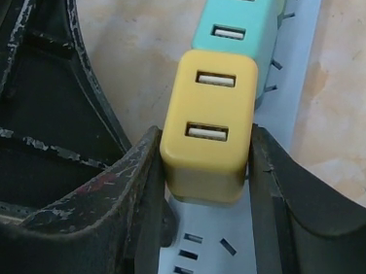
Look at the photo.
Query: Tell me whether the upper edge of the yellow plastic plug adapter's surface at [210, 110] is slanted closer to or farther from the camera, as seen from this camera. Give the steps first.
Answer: Normal (right, down, forward): x=-0.07, y=-0.37, z=-0.93
Result: Farther
